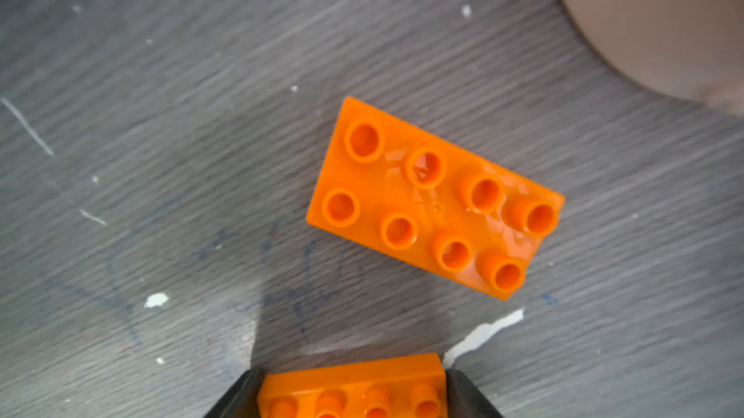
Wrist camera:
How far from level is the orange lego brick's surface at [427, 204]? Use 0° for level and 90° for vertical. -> 2 deg
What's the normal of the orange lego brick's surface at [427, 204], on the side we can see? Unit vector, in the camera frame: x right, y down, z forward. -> [0.02, 0.17, -0.99]
